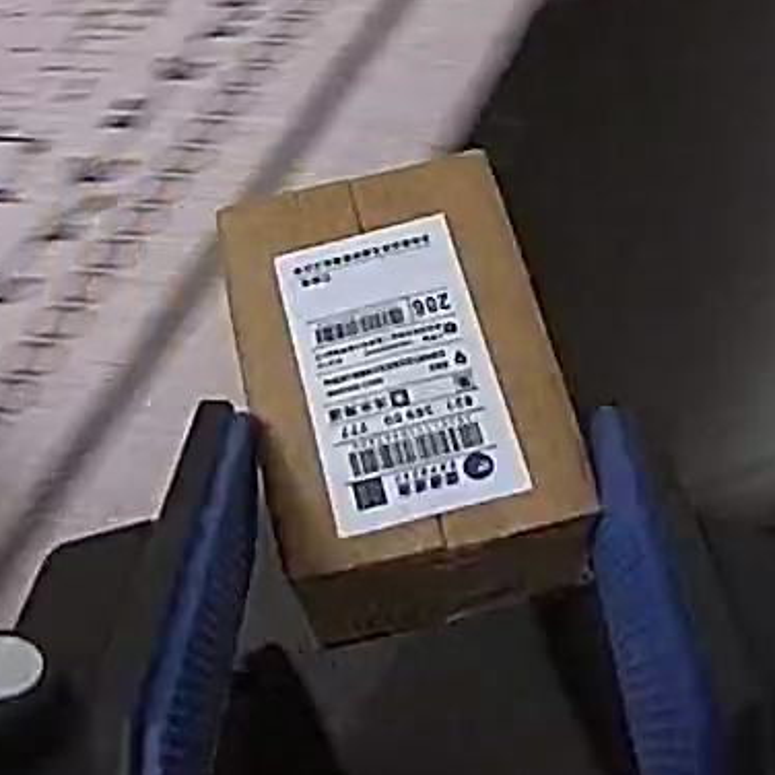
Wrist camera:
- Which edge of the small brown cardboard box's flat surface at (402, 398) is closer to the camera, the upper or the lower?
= The lower edge
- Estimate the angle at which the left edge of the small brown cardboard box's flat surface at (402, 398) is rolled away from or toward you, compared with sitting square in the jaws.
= 4° away from me
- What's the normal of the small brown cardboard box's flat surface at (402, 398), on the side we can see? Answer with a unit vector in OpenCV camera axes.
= x=-0.08, y=-0.48, z=-0.88
